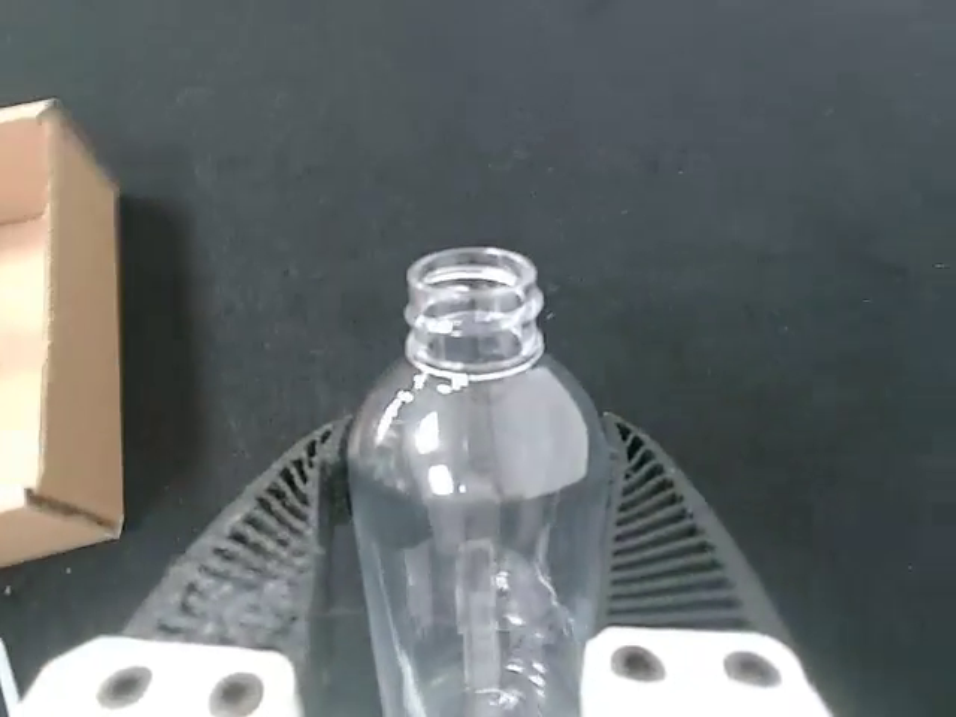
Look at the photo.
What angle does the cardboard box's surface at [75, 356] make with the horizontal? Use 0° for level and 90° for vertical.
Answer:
86°.
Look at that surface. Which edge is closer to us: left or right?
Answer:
Left.
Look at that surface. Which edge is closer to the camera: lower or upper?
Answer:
Lower.
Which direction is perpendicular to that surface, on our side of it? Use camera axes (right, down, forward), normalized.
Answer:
(0.97, -0.23, 0.07)
